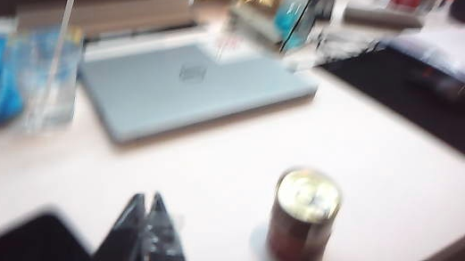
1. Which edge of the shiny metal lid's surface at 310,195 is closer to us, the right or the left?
left
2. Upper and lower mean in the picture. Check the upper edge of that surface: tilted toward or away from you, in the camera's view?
away
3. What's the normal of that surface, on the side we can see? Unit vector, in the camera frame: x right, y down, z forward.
(0.11, -0.77, -0.62)
